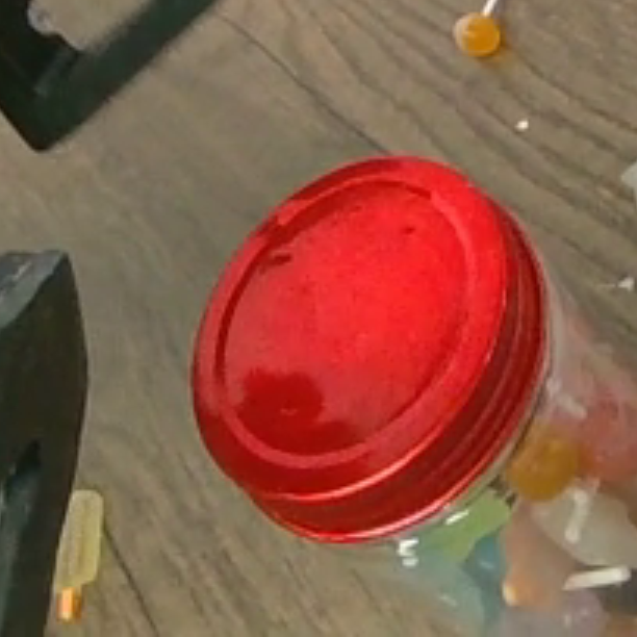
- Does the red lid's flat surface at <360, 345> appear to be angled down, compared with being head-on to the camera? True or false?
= false
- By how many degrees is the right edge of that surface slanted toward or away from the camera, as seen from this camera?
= toward the camera by 34 deg
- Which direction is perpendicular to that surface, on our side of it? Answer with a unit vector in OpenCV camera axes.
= x=-0.53, y=-0.42, z=-0.74
